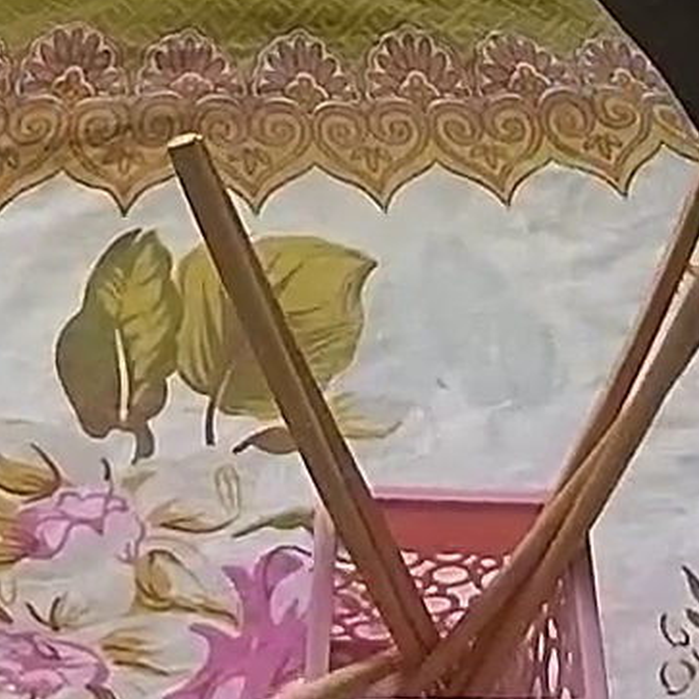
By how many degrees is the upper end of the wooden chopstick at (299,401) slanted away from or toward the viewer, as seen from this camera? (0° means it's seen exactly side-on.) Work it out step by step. Ends: upper (180,136); lower (427,658)
Axis, lower to upper (right, down, forward): [-0.35, -0.83, -0.44]
Result: 29° toward.
